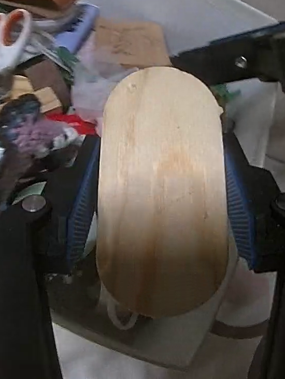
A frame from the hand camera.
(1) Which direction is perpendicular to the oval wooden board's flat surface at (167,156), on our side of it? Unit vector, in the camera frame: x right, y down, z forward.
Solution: (0.00, -0.23, -0.97)
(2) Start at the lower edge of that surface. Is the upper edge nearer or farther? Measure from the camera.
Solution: farther
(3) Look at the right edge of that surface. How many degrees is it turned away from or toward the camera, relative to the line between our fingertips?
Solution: 2° away
